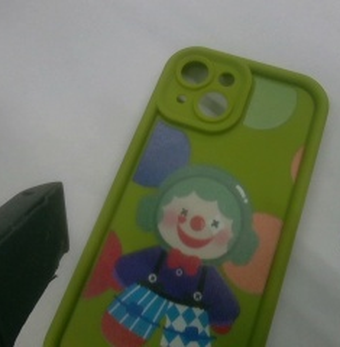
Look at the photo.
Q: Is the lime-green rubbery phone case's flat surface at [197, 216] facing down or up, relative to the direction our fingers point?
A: Up.
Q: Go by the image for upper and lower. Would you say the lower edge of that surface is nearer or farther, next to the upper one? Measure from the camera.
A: Nearer.
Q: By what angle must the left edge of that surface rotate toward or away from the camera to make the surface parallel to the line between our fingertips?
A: Turn it toward the camera by 5°.
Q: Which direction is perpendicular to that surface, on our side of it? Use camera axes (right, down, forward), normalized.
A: x=-0.09, y=-0.30, z=-0.95
